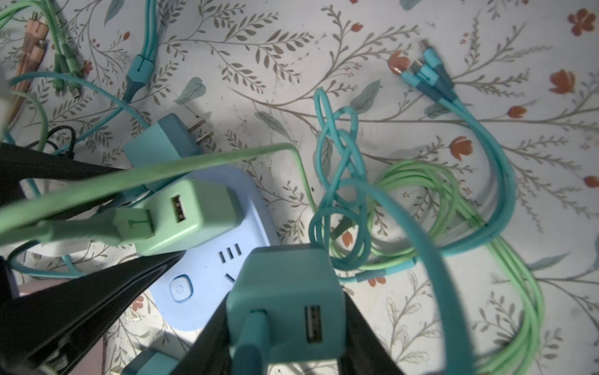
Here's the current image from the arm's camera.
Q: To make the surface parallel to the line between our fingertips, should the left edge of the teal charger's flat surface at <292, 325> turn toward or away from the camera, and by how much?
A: Turn it 2° toward the camera
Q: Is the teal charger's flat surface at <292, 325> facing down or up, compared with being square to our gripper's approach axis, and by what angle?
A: 21° up
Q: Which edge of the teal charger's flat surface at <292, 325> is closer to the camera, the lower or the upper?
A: Upper
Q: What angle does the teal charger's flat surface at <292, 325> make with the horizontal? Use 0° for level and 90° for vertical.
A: 11°
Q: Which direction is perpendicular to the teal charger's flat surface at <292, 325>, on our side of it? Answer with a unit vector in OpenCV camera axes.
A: [0.02, 0.11, -0.99]
